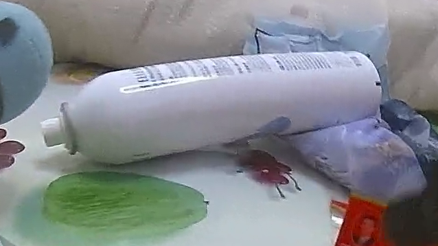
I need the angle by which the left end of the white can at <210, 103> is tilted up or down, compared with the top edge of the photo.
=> 9 deg down
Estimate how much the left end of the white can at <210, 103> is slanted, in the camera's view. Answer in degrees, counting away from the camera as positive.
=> -23
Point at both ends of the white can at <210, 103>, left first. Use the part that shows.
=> <43, 137> and <380, 86>
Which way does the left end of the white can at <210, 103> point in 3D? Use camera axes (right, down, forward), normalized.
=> x=-0.92, y=0.15, z=-0.37
